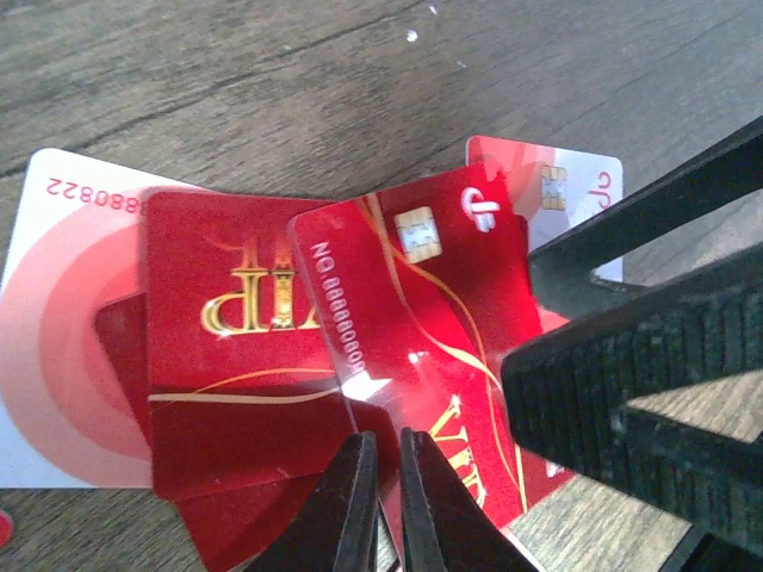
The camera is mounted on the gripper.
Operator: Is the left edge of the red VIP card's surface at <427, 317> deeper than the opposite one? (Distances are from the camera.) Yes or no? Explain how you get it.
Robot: Normal (right, down, forward): x=0.44, y=0.01, z=-0.90
Result: no
